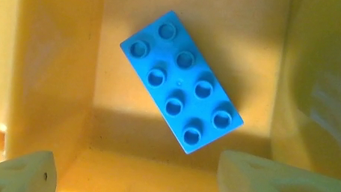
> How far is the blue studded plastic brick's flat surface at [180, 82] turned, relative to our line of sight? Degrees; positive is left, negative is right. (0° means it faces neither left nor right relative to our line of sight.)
1
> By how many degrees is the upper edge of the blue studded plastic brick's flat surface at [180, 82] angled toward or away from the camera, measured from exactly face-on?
4° toward the camera
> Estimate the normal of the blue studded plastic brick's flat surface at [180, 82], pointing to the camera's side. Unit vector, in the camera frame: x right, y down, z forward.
x=-0.06, y=0.11, z=-0.99
